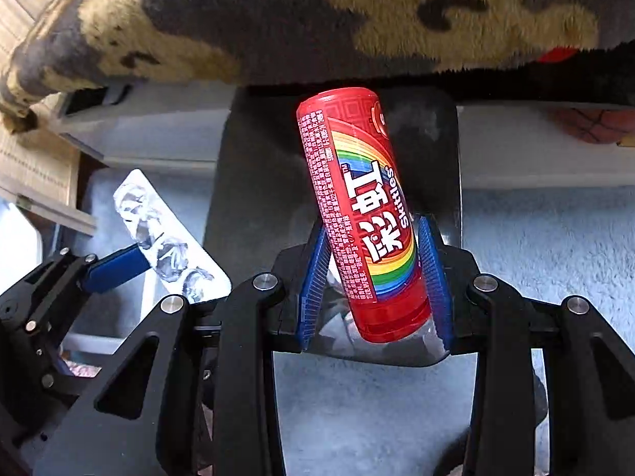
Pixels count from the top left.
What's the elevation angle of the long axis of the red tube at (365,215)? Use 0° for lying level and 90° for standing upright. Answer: 25°
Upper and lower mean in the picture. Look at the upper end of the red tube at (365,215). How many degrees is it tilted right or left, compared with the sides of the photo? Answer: 15° left
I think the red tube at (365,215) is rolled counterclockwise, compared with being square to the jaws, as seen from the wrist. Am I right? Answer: Yes
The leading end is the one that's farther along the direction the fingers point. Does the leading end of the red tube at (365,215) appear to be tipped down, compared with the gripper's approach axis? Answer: No
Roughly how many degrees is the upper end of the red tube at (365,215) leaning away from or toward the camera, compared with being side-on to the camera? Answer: 13° toward
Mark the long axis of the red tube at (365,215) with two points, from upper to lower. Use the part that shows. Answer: (333,89) and (400,339)
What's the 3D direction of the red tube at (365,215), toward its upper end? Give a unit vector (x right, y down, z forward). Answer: (-0.27, -0.94, -0.22)
